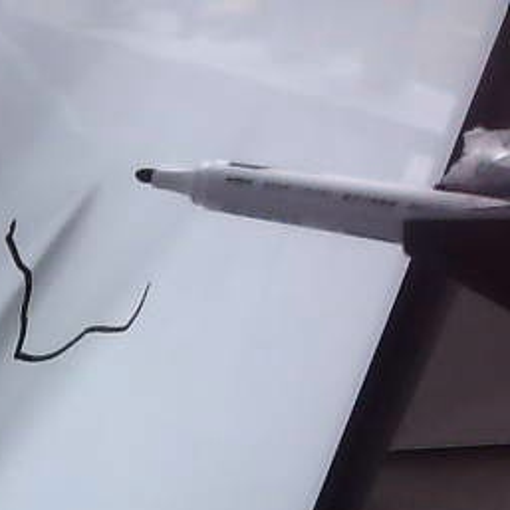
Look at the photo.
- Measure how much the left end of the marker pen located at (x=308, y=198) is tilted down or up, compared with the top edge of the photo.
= 7 degrees up.
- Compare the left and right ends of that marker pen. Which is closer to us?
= Right.
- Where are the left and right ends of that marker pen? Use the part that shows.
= (x=135, y=178) and (x=504, y=222)
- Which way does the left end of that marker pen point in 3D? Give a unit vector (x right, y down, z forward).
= [-0.90, -0.20, 0.38]
